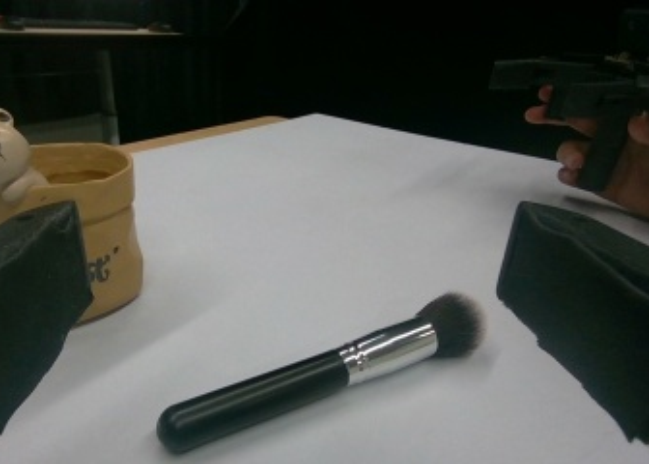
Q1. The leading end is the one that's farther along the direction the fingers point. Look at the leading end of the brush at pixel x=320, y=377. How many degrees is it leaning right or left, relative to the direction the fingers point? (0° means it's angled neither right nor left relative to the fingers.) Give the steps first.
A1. Ends: right x=481, y=315; left x=158, y=437
Axis, left to right (right, down, forward): x=0.84, y=-0.19, z=0.51
Fingers: x=-0.13, y=-0.30, z=0.94
Result: right by 65 degrees

